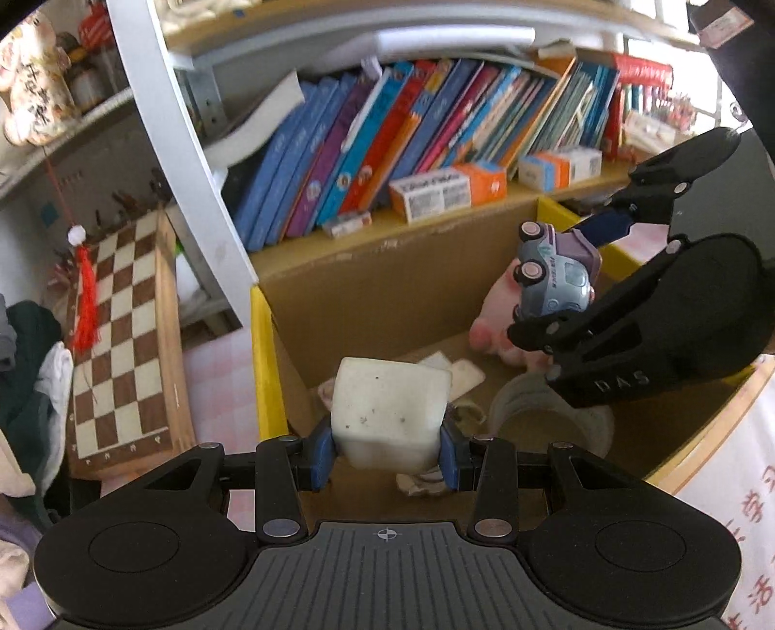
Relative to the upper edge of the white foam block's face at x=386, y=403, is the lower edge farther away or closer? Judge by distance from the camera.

closer

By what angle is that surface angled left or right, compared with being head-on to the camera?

0°

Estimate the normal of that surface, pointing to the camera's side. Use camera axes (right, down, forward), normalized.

x=0.00, y=-0.67, z=-0.74

